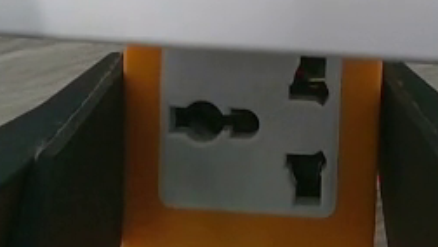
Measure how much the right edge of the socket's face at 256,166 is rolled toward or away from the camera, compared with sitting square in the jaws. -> Toward the camera by 6 degrees
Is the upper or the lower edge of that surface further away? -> The lower edge
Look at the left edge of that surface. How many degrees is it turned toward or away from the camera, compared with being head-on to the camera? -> Away from the camera by 7 degrees
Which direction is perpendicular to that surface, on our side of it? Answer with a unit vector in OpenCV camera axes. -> x=-0.17, y=0.23, z=-0.96
